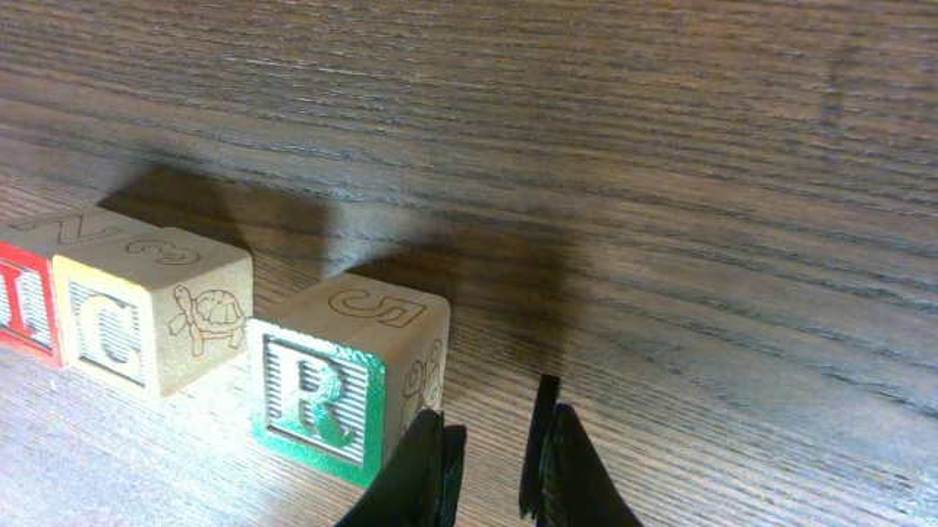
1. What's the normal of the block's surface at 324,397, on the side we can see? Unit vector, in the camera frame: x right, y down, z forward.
[-0.32, 0.27, -0.91]
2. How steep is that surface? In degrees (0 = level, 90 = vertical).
1°.
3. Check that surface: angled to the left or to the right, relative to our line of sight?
Left.
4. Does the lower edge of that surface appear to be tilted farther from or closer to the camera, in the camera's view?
Farther.
